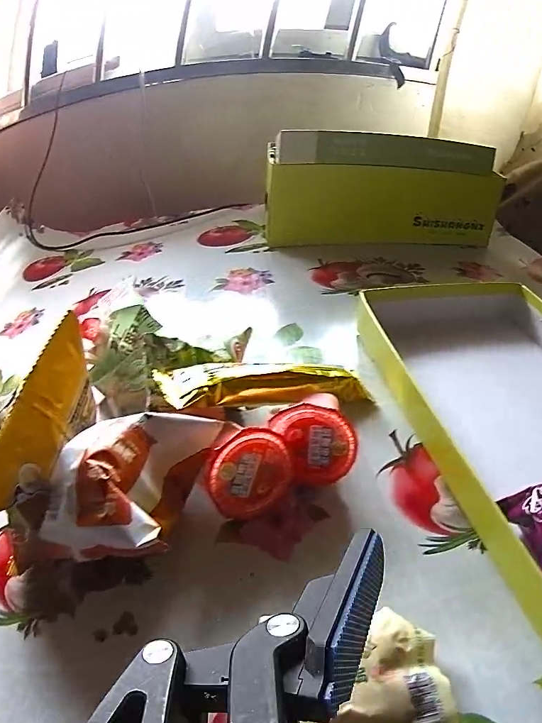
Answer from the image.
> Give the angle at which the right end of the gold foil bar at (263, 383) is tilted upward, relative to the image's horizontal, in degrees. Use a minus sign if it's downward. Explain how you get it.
Ends: right (371, 379); left (156, 391)
Result: 3
